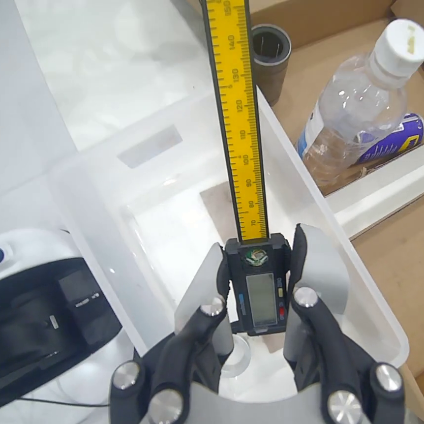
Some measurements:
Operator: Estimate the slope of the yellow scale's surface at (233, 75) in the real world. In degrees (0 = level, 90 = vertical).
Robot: 35°.
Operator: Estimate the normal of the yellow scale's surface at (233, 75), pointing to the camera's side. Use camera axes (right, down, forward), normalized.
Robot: (-0.10, 0.38, -0.92)
